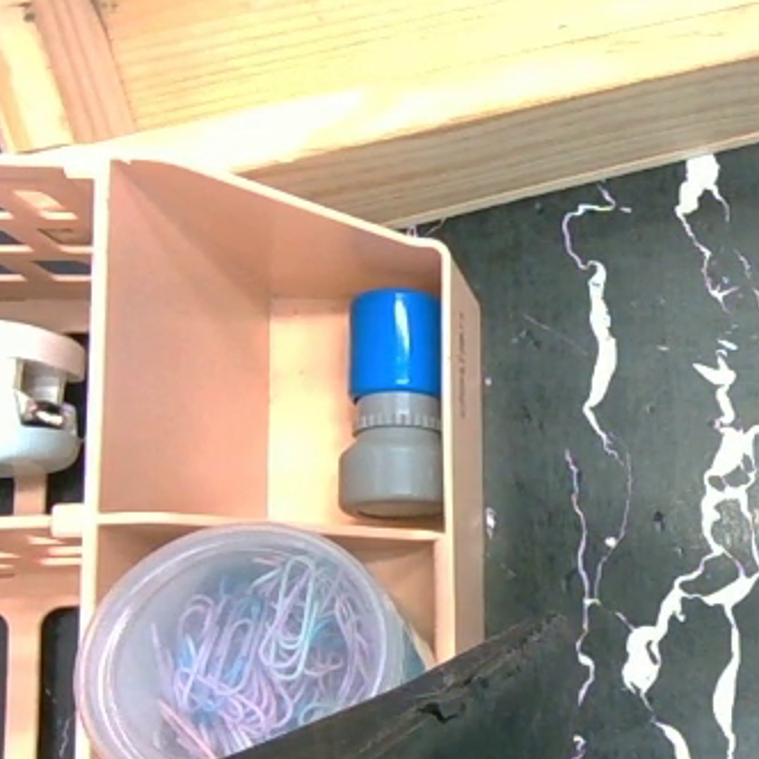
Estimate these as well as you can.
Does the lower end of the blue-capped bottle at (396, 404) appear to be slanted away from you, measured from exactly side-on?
No.
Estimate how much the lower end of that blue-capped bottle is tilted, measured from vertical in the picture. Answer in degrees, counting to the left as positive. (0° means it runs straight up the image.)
1
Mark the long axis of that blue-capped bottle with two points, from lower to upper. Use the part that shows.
(395, 517) and (398, 288)
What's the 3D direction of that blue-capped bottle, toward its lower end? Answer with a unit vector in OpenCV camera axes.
(-0.04, 0.95, -0.30)
